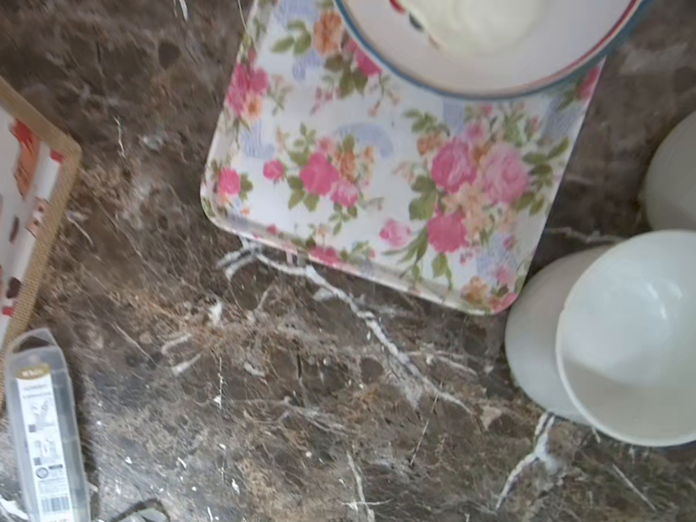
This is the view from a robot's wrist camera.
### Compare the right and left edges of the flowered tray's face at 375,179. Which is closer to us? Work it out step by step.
Normal (right, down, forward): (0.29, -0.12, -0.95)
Result: left

